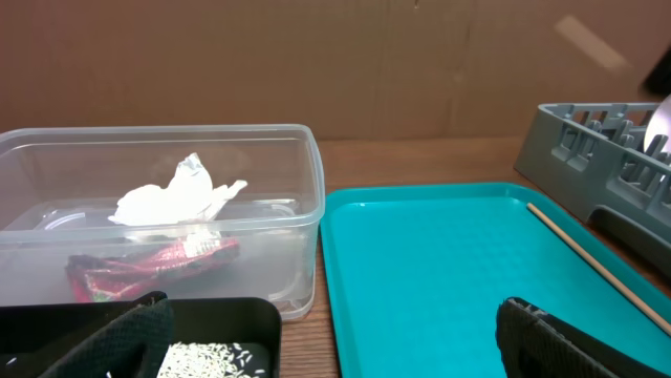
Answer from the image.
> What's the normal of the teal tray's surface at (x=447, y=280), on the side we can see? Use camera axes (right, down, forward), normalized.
(0.03, -0.85, -0.52)
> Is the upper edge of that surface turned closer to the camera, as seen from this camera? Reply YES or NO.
NO
